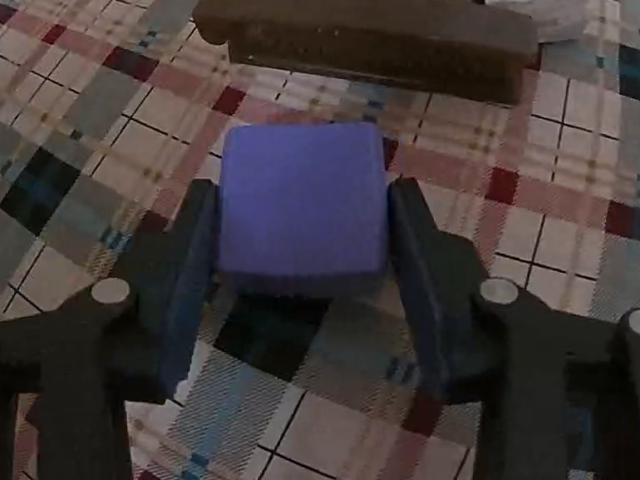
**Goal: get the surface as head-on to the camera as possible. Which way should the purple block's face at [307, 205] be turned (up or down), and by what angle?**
turn it down by 19°

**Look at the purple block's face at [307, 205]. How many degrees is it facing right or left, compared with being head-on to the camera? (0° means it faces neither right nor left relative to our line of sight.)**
left by 6°

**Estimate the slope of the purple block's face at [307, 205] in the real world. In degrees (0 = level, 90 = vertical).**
4°

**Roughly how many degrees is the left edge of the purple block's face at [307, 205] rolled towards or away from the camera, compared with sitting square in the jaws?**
away from the camera by 6°

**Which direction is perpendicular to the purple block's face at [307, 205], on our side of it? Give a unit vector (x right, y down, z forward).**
[-0.07, -0.26, -0.96]

